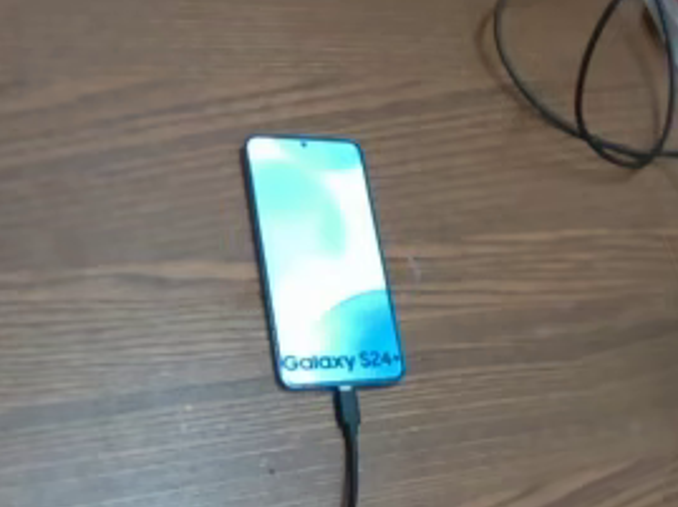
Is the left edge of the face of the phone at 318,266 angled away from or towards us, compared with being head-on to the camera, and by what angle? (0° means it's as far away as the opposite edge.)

Towards us by 20°

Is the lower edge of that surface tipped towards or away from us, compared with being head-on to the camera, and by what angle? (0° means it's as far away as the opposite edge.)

Towards us by 28°

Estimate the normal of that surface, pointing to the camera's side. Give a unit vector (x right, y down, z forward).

x=0.32, y=-0.46, z=-0.83

